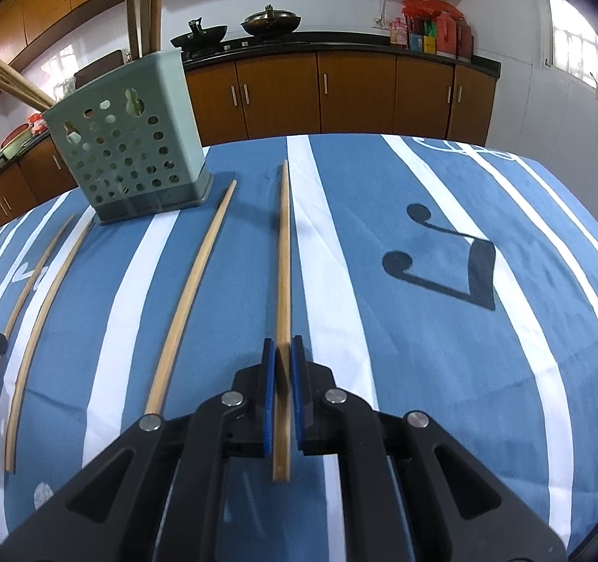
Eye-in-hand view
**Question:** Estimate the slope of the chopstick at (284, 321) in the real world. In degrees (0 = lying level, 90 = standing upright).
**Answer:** 0°

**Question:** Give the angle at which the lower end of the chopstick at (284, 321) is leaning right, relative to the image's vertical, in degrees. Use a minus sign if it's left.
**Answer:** 0

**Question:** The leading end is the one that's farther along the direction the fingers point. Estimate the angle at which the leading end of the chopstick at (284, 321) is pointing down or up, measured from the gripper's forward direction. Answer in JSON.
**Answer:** {"direction": "up", "degrees": 36}

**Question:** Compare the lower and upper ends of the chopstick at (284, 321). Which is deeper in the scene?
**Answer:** the upper end

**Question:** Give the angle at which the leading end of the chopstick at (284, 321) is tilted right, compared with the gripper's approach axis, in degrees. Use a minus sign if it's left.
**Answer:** 1

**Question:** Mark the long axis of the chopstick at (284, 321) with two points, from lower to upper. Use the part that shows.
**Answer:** (282, 481) and (285, 160)

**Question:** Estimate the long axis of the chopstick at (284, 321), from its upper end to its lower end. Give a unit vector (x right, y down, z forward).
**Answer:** [0.03, 0.77, -0.64]

